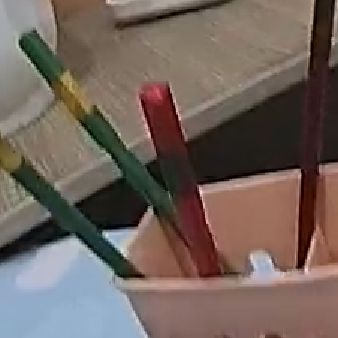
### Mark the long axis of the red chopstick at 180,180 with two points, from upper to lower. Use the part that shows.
152,81 and 212,278

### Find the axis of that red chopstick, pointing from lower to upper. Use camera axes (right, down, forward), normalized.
x=-0.21, y=-0.64, z=-0.74

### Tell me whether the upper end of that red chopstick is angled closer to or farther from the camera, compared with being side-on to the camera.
Closer

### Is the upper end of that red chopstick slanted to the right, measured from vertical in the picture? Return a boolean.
False

